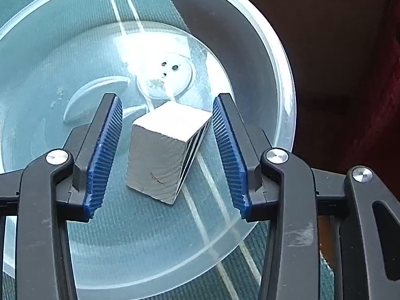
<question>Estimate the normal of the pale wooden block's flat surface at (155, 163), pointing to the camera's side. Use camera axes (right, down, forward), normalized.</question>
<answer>(-0.32, 0.46, -0.83)</answer>
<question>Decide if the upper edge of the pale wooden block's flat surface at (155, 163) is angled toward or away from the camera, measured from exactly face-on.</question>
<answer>toward</answer>
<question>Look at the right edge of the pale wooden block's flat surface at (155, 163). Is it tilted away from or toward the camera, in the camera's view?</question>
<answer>toward</answer>
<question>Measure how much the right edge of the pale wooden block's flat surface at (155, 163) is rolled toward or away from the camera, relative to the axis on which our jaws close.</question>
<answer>toward by 24 degrees</answer>
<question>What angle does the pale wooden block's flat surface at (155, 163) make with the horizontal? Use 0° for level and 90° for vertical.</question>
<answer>48 degrees</answer>
